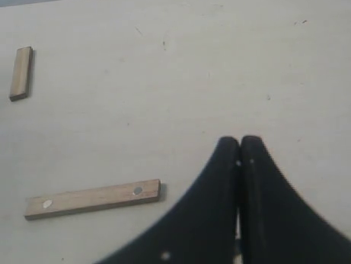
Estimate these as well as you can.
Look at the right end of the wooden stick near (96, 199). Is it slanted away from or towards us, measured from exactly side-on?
towards us
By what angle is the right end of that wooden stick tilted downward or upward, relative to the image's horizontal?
upward by 9°
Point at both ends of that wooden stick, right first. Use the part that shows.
(160, 189) and (24, 211)
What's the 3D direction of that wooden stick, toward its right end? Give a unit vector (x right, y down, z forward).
[0.98, -0.14, -0.15]
